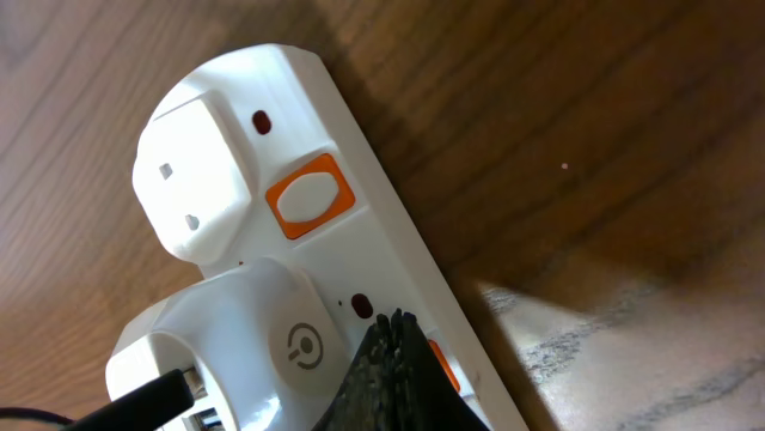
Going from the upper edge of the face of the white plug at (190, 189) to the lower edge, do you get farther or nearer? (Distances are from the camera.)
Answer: Farther
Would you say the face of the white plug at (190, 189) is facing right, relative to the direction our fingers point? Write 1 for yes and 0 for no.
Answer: 0
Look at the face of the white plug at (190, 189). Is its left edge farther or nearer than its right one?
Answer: Farther
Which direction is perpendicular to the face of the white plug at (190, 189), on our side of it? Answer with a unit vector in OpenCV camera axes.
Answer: (-0.45, 0.20, -0.87)
